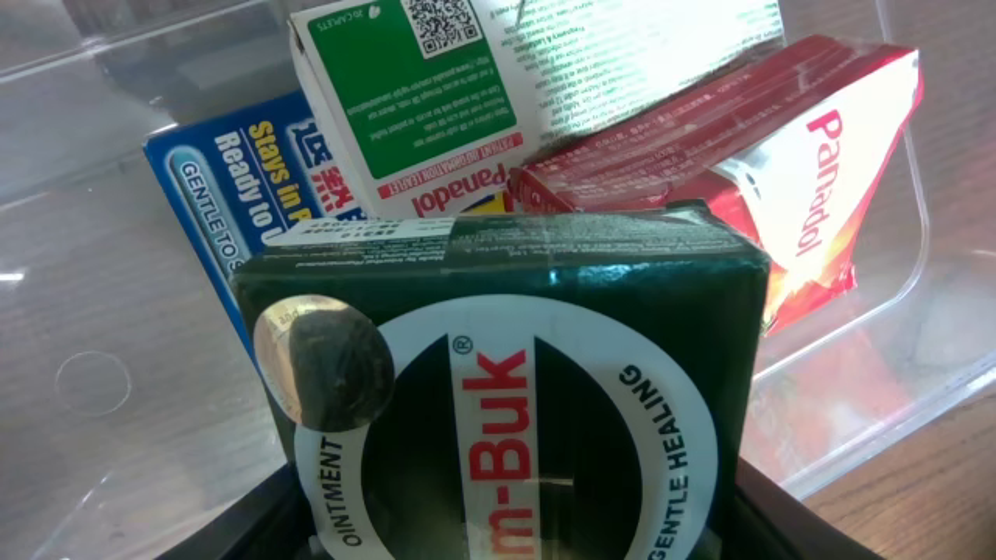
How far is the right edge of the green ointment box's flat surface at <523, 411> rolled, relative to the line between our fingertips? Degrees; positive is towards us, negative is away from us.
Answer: 0
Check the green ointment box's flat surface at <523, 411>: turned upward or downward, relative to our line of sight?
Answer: Down
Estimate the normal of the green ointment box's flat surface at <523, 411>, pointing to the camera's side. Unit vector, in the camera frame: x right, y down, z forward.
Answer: x=0.00, y=0.35, z=-0.94
